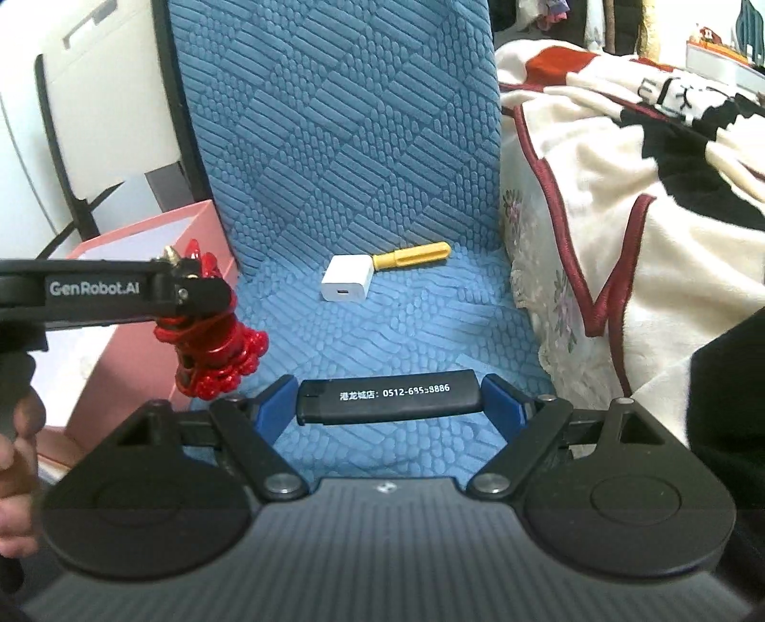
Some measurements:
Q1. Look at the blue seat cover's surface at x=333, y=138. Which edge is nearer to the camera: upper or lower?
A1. Upper.

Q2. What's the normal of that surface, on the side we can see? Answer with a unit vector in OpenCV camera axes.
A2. (-0.06, 0.60, -0.80)

